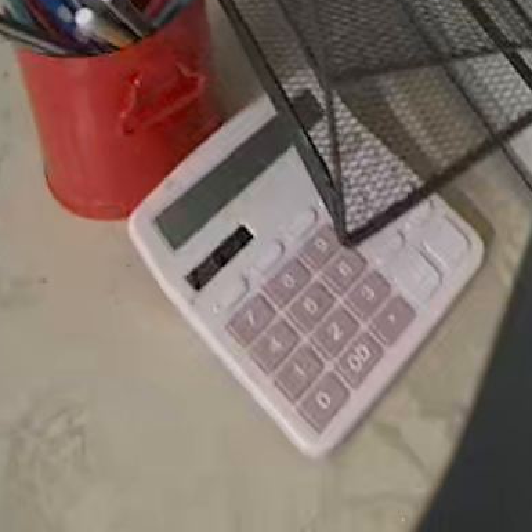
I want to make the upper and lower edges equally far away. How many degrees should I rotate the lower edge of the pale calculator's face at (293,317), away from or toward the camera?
Turn it away from the camera by 23°.
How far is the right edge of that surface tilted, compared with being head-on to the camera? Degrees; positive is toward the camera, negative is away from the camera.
1
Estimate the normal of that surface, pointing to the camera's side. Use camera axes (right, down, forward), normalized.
x=-0.03, y=-0.42, z=-0.90
